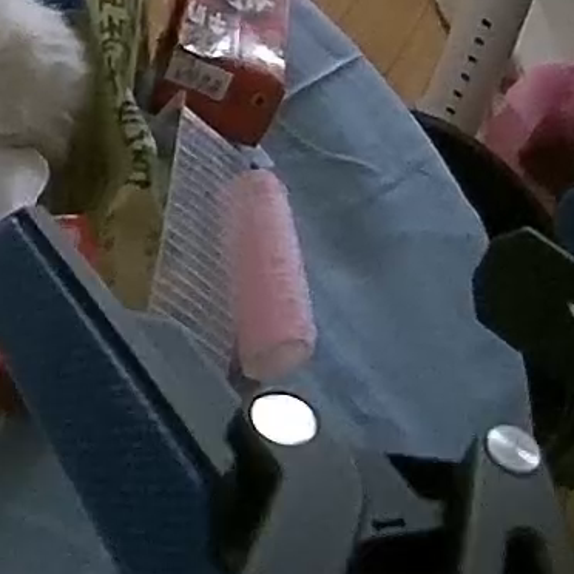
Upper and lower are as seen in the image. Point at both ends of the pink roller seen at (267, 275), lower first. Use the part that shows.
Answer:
(275, 384) and (253, 165)
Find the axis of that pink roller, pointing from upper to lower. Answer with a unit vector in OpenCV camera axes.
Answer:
[0.15, 0.89, -0.44]
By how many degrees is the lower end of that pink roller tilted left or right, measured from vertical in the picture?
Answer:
Right by 6°.
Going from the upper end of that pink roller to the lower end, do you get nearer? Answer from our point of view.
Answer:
Yep.
